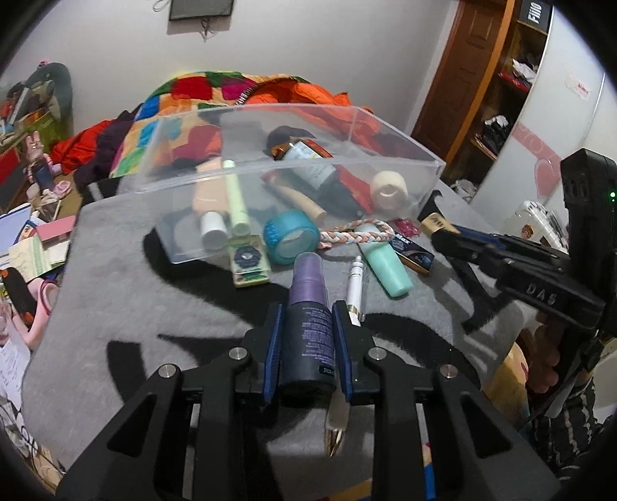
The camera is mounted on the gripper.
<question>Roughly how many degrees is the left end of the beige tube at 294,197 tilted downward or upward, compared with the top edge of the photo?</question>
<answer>37° up</answer>
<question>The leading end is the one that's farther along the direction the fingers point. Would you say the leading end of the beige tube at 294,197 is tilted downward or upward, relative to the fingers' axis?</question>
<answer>down</answer>
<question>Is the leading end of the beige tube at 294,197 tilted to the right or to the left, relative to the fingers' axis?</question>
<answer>right</answer>
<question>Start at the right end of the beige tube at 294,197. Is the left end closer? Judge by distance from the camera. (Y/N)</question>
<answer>Y</answer>
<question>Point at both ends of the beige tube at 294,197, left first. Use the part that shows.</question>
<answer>263,174 and 325,220</answer>
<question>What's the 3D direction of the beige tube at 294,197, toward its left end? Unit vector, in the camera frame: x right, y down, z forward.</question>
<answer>x=-0.55, y=-0.29, z=-0.78</answer>
